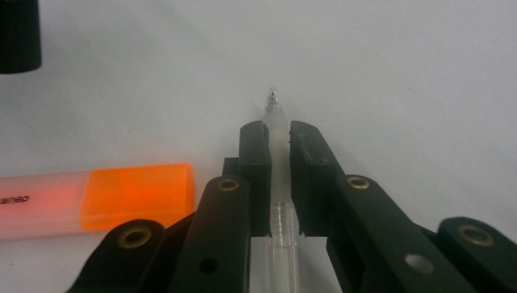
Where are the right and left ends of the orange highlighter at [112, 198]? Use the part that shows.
[194, 189] and [0, 211]
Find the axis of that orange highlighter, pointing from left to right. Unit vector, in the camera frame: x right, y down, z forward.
x=0.99, y=-0.11, z=0.04
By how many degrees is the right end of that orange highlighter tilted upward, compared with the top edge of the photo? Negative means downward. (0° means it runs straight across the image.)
6
